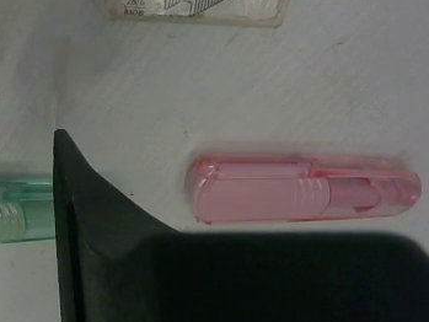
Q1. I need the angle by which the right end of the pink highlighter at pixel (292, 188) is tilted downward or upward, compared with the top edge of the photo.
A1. 1 degree down

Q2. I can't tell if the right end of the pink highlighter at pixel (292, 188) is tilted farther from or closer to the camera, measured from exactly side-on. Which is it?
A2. farther

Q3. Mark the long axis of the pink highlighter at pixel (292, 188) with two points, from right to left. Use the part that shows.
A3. (422, 189) and (185, 187)

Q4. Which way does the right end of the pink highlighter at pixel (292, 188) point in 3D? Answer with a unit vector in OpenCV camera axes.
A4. (0.94, -0.01, 0.34)

